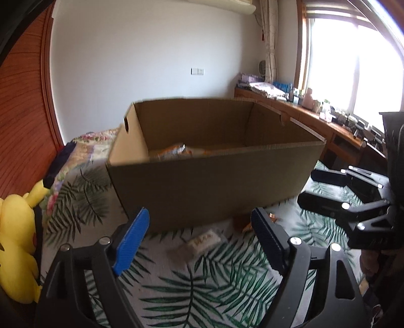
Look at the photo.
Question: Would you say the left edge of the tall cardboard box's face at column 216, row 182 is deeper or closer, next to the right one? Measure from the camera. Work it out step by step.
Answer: Normal (right, down, forward): [0.29, 0.60, -0.74]
Result: Closer

